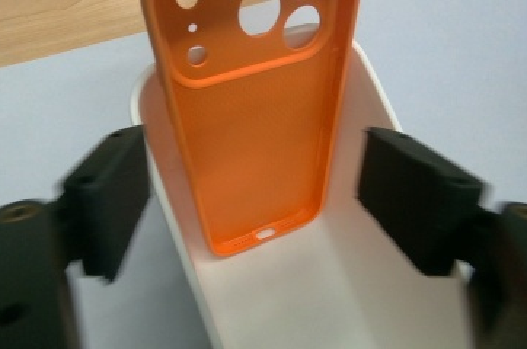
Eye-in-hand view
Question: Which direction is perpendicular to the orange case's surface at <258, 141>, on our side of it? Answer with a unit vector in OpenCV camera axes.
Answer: (0.40, 0.64, -0.66)

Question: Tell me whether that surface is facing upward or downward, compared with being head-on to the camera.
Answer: down

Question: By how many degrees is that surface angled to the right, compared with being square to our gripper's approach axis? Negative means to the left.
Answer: 21

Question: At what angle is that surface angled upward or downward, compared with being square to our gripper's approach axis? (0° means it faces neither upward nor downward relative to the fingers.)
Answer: down by 25°

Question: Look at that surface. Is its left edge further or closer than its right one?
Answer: closer

